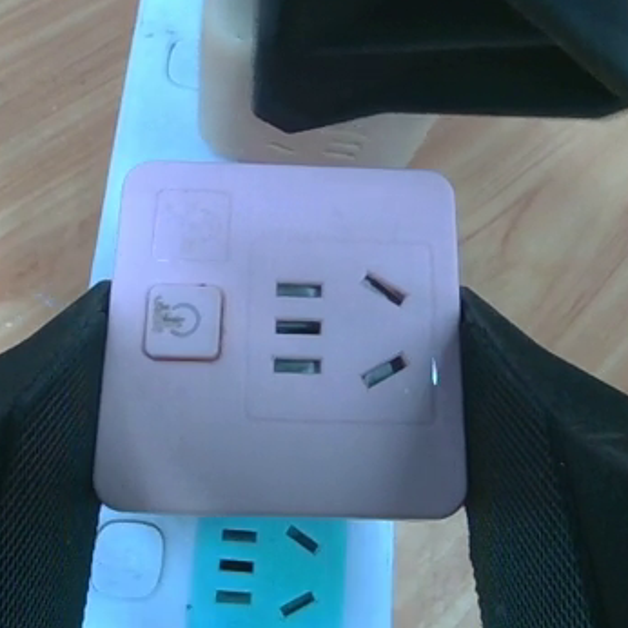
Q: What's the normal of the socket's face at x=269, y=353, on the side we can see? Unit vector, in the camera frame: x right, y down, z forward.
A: x=0.06, y=-0.16, z=-0.99
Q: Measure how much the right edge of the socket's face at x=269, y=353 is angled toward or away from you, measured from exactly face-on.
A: 0 deg
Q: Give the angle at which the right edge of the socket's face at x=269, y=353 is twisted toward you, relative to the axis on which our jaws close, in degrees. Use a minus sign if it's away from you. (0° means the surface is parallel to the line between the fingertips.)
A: -2
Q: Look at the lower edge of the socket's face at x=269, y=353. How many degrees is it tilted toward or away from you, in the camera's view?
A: toward by 6 deg
